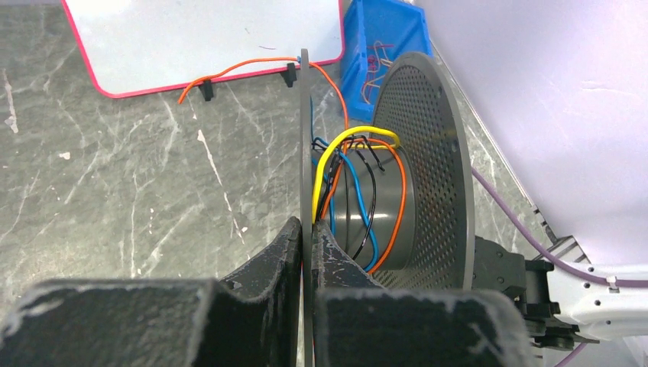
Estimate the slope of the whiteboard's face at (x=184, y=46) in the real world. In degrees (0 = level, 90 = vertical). 42 degrees.
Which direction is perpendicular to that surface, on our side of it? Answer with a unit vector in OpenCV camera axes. [0.48, 0.33, -0.81]
